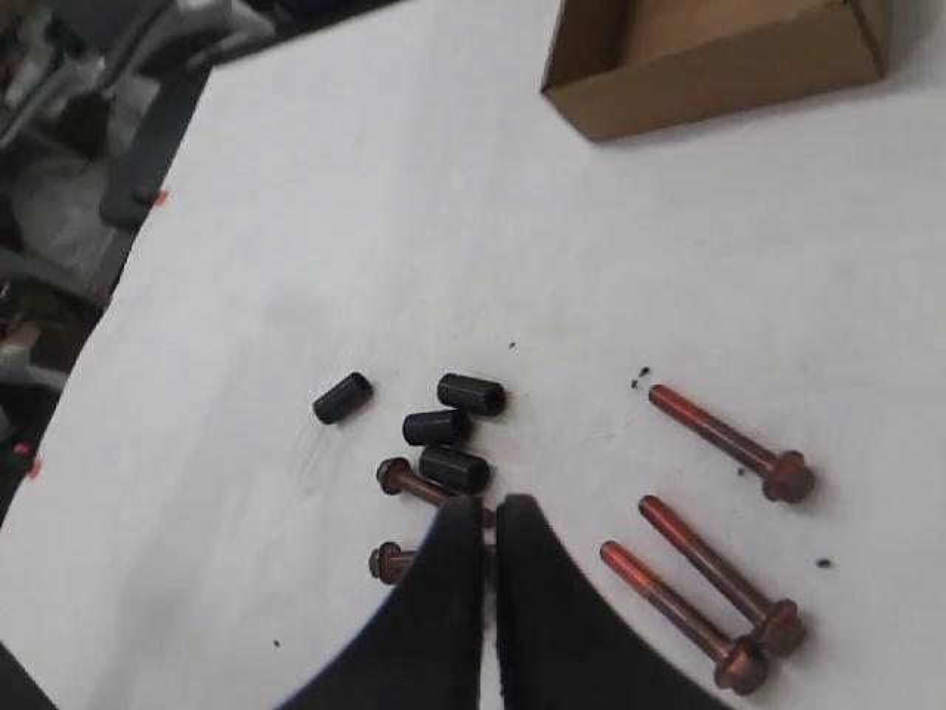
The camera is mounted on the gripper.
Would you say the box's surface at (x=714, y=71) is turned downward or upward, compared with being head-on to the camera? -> Downward
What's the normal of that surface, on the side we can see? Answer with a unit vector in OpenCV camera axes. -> [-0.19, 0.96, -0.22]
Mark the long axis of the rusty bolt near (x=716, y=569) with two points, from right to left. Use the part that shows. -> (x=798, y=647) and (x=642, y=498)
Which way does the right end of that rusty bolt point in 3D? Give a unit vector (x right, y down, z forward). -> [0.48, 0.48, -0.74]
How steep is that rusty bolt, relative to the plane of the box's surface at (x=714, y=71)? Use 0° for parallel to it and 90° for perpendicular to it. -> 32 degrees
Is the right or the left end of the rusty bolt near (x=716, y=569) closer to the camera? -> The right end
